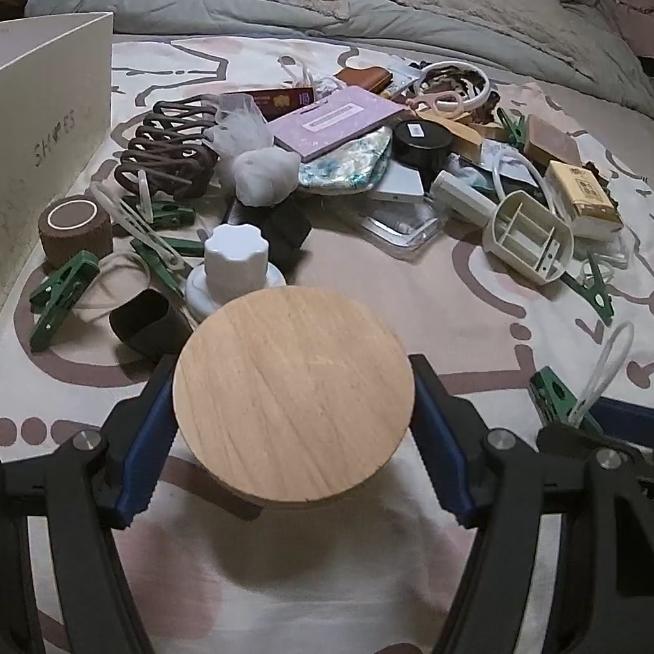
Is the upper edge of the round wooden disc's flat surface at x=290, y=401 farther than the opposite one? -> Yep
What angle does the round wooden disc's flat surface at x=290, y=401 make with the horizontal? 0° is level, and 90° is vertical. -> 7 degrees
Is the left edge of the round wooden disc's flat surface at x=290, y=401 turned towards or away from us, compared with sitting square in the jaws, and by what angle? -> Away by 2 degrees
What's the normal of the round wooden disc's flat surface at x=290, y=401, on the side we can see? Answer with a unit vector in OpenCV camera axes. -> (0.06, -0.57, -0.82)
